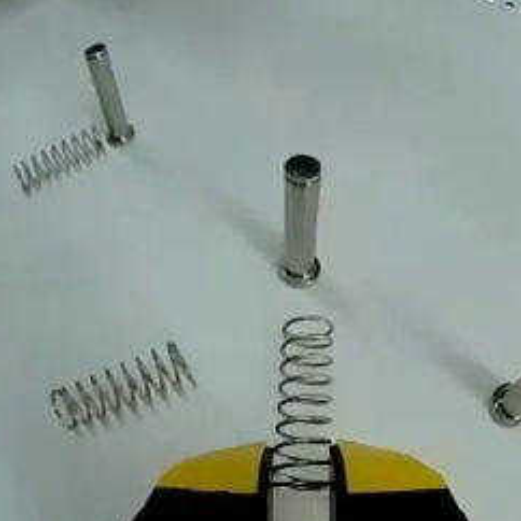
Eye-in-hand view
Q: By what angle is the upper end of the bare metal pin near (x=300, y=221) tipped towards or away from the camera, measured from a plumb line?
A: towards by 1°
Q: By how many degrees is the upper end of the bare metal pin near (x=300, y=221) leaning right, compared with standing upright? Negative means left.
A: 0
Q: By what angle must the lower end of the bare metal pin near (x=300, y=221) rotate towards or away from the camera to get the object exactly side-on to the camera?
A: turn it towards the camera by 52°
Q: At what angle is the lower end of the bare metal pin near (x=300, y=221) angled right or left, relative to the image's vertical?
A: left by 2°
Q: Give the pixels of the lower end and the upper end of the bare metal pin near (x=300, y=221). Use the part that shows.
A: (x=298, y=287) and (x=302, y=155)
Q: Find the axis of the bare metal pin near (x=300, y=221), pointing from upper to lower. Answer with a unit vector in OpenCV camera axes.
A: x=0.05, y=0.56, z=0.82
